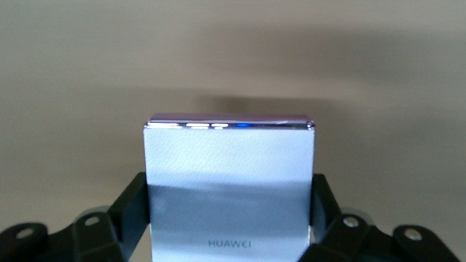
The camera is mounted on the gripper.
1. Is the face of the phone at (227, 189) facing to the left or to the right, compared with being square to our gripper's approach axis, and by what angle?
left by 1°
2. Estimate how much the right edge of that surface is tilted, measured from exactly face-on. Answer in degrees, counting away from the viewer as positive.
-6
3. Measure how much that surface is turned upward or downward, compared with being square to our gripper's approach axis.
down by 3°
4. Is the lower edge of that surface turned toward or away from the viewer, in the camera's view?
away
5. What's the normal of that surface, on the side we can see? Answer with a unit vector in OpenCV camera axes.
x=-0.08, y=0.34, z=-0.94
